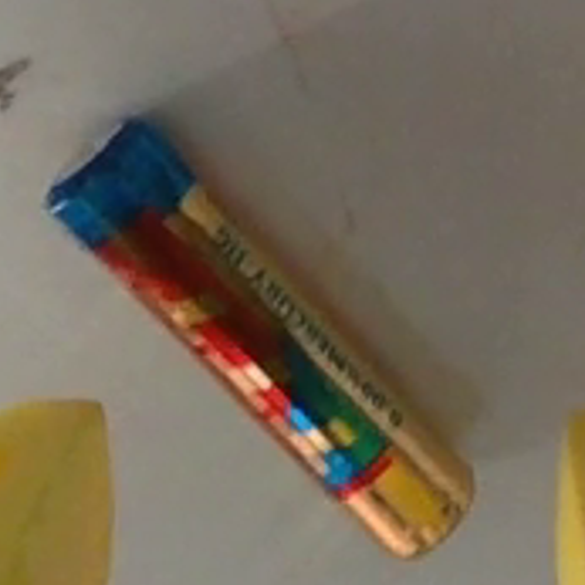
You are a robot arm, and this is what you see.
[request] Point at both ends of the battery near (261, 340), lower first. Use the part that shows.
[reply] (445, 535) and (87, 155)
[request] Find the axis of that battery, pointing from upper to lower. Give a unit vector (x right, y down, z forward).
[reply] x=0.64, y=0.68, z=0.36
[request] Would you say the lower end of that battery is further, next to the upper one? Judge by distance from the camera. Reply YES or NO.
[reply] YES
